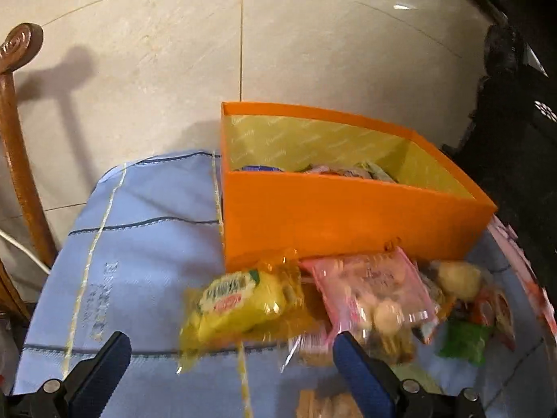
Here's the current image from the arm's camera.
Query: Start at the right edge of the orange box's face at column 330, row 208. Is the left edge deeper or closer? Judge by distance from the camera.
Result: closer
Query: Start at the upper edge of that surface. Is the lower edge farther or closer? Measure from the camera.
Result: farther
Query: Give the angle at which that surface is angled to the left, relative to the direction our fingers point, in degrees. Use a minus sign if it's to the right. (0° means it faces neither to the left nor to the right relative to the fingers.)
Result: -3
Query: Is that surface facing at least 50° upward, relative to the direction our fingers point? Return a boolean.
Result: false
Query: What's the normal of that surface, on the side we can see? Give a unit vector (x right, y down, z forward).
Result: [0.18, 0.60, -0.78]
